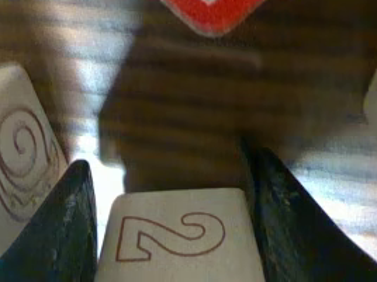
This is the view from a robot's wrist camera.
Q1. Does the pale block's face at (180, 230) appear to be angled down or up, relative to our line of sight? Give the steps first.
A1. Normal (right, down, forward): [-0.04, -0.85, -0.53]
Result: up

